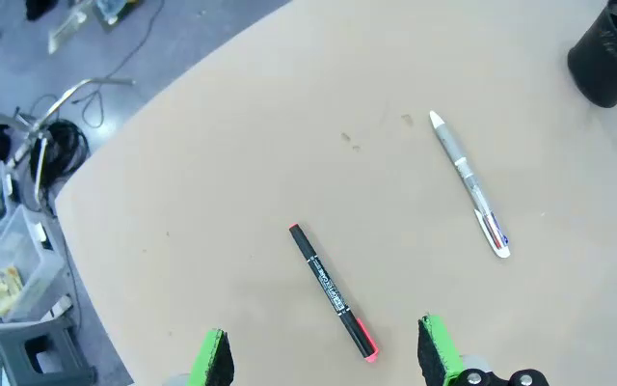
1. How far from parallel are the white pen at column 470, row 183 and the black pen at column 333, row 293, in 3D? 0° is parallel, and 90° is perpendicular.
8°
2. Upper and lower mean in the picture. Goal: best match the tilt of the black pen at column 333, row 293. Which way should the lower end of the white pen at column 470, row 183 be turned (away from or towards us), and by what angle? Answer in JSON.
{"turn": "away", "degrees": 2}
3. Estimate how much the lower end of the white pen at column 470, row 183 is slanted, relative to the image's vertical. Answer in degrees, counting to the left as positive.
-26
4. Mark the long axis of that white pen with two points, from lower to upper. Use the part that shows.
column 504, row 258 and column 431, row 110
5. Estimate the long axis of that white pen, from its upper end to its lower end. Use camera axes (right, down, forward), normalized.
[0.41, 0.88, -0.23]
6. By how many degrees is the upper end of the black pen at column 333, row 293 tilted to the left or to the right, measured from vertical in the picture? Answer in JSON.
{"direction": "left", "degrees": 32}
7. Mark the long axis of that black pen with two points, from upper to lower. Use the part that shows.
column 291, row 226 and column 374, row 360
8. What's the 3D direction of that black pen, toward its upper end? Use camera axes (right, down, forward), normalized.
[-0.52, -0.82, 0.25]
